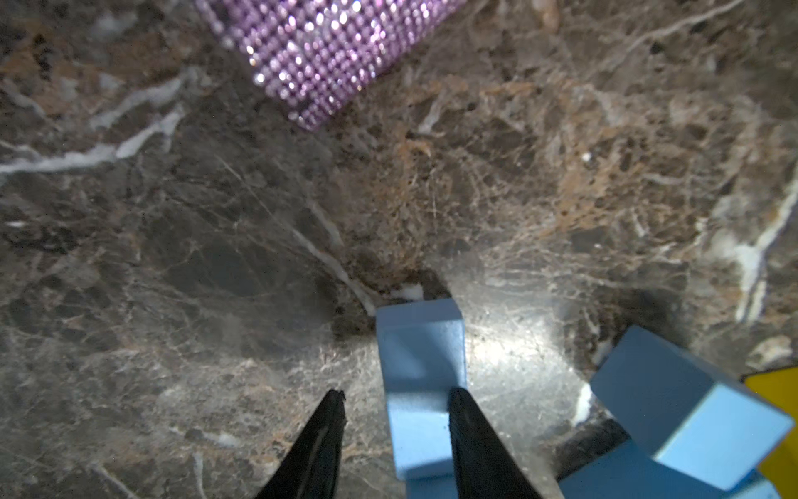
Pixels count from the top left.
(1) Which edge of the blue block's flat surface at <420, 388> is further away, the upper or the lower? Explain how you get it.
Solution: Normal (right, down, forward): x=0.03, y=0.23, z=-0.97
Result: lower
